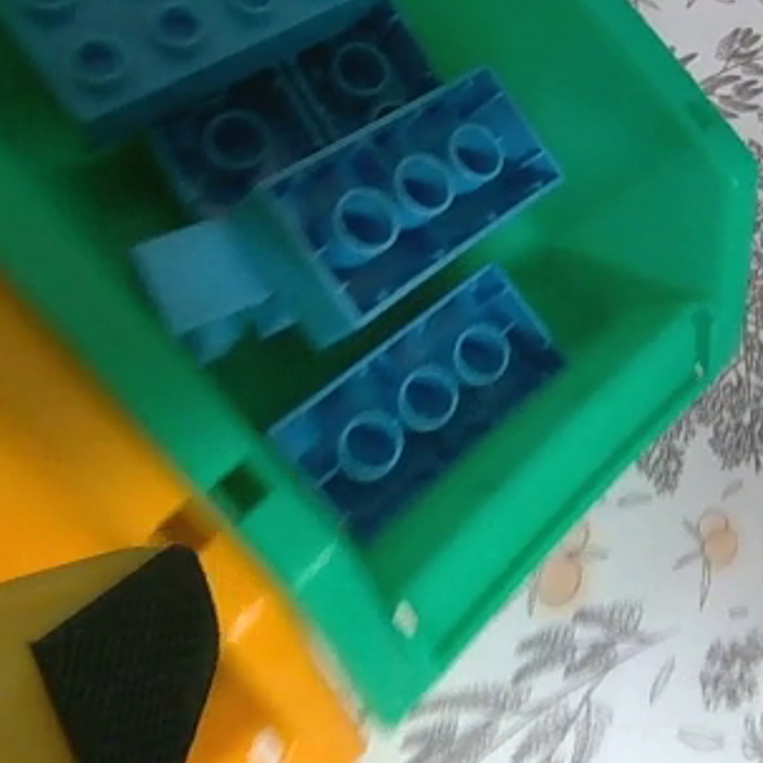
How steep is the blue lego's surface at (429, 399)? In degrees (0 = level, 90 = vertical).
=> 3 degrees
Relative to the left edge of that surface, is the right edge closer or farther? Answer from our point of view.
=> Farther
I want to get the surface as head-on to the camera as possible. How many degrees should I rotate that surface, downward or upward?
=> Turn it down by 8 degrees
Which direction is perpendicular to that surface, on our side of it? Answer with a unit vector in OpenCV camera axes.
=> (0.25, -0.16, -0.96)
